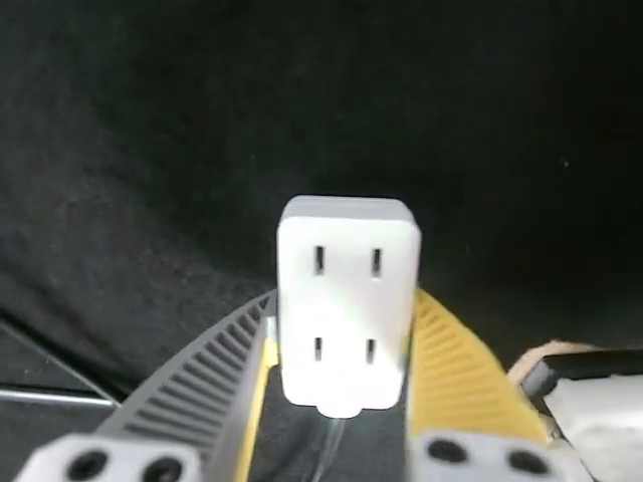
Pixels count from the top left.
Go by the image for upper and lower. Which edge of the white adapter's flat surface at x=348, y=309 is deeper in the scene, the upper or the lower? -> The lower edge.
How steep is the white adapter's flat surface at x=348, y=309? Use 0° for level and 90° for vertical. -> 3 deg.
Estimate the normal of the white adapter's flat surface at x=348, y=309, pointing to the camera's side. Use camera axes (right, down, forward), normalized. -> x=-0.03, y=0.39, z=-0.92
